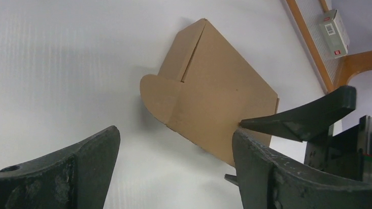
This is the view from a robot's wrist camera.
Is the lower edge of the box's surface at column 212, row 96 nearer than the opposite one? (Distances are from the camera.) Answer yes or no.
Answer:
Yes.
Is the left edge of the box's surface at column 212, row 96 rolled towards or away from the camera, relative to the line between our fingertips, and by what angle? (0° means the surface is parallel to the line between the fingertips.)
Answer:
39 deg towards.
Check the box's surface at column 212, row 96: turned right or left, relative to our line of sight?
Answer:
Right.
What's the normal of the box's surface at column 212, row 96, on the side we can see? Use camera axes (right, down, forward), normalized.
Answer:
[0.63, -0.08, -0.77]
